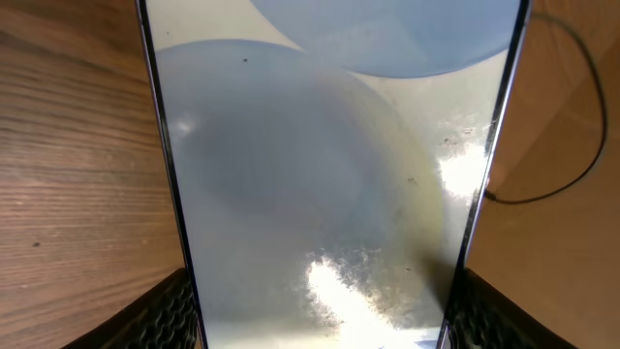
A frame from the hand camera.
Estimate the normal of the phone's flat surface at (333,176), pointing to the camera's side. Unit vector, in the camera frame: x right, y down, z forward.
x=-0.02, y=0.38, z=-0.93
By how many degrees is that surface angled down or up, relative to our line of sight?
down by 23°
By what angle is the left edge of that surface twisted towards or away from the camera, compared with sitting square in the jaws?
away from the camera by 1°
